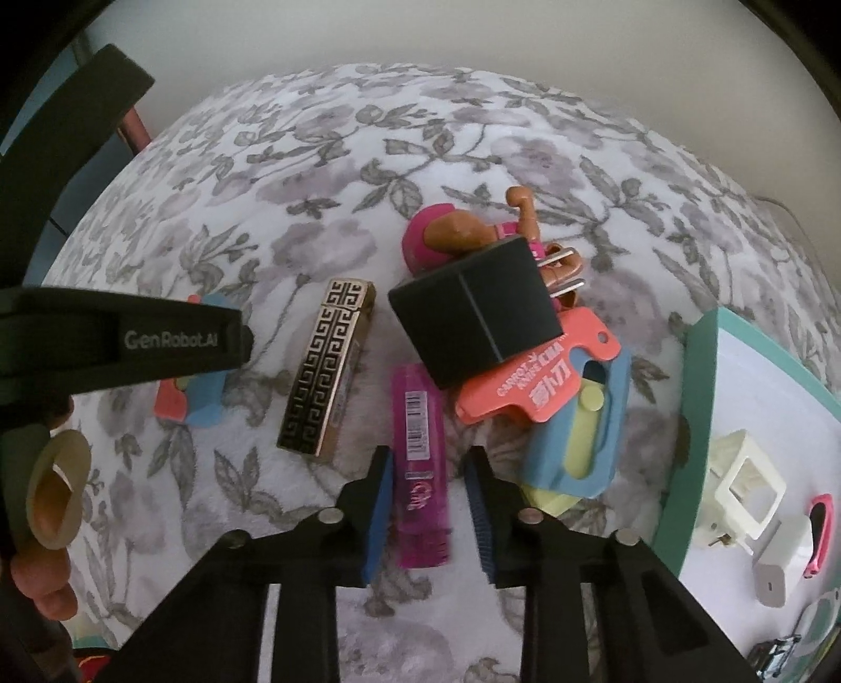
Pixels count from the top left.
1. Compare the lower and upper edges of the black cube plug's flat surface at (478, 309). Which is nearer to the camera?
The upper edge.
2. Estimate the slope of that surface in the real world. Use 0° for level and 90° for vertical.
45 deg.
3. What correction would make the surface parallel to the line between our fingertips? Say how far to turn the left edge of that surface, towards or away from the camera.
Turn it 4 deg towards the camera.
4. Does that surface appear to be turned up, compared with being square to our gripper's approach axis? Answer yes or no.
No.
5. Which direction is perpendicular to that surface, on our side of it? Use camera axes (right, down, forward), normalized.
x=-0.09, y=0.35, z=-0.93
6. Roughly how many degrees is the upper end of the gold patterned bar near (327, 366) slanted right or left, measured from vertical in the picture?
17 deg right.
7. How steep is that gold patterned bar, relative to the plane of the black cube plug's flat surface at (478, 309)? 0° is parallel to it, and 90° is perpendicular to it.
44 deg.
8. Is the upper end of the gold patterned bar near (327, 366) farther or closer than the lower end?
Farther.
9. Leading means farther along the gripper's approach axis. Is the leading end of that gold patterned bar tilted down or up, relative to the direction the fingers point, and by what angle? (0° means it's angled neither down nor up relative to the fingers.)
56 deg up.
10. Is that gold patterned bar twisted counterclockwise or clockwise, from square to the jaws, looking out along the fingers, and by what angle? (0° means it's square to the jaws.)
13 deg clockwise.
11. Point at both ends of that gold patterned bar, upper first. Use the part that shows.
(356, 277) and (302, 457)
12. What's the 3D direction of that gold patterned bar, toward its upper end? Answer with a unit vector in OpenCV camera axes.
x=0.20, y=-0.90, z=0.39
